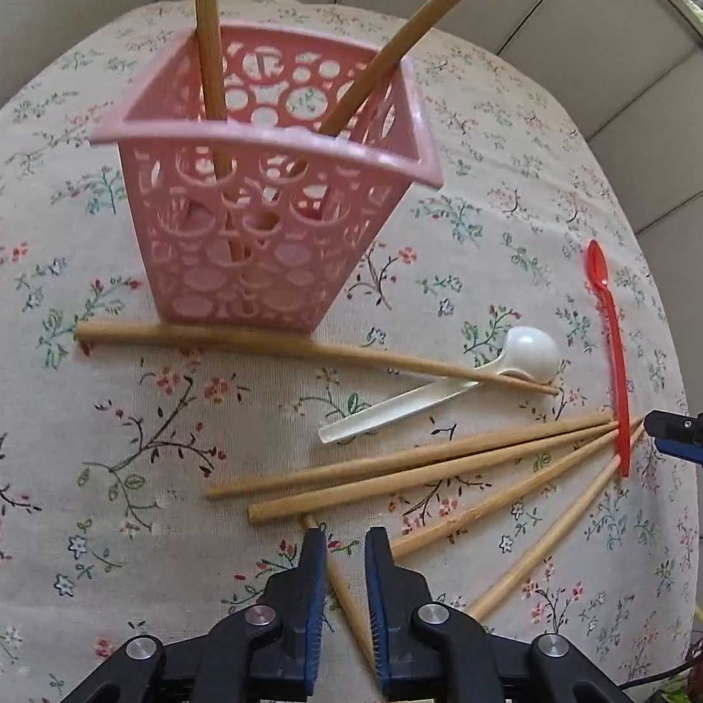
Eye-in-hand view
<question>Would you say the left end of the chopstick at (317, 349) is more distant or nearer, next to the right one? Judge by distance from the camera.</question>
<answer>nearer</answer>
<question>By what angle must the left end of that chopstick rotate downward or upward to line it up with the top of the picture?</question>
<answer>turn it downward by 7°</answer>
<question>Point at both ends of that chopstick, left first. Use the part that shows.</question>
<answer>(74, 331) and (558, 392)</answer>
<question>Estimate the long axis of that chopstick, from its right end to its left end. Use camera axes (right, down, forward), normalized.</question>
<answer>(-0.96, -0.14, -0.26)</answer>
